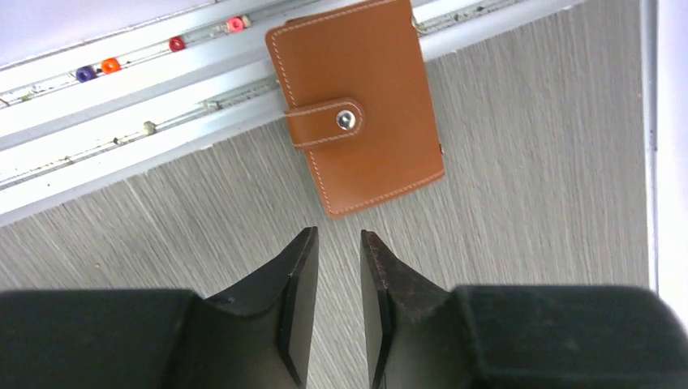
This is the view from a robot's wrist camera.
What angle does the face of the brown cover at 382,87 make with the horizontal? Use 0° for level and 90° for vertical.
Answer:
1 deg
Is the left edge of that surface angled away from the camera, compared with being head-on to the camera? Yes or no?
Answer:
no
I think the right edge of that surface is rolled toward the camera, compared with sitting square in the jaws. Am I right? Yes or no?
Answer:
no
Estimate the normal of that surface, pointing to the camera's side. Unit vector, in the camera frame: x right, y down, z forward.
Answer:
(0.26, 0.23, -0.94)
